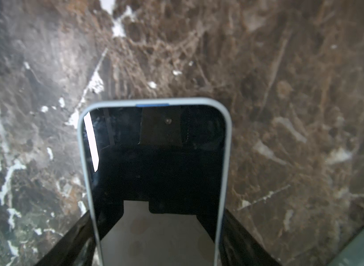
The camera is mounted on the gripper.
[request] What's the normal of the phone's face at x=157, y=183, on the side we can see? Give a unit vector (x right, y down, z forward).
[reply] [0.15, 0.23, -0.96]
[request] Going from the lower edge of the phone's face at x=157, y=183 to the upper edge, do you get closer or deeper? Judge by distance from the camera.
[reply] Closer.
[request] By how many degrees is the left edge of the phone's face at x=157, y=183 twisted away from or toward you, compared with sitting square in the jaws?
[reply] 1 degree away.
